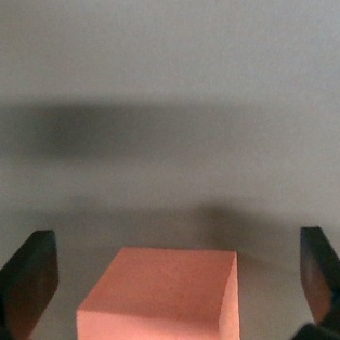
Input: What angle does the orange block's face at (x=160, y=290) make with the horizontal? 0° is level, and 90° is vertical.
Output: 87°
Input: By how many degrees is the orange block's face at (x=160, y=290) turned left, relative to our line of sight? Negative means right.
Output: 5
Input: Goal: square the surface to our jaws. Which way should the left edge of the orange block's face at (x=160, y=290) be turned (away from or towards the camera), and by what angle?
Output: 0°
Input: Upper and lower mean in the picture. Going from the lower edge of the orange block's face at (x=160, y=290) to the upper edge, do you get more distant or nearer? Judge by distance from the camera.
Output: more distant
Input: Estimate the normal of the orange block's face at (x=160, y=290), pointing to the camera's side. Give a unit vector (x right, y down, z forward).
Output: x=-0.02, y=-0.98, z=-0.20
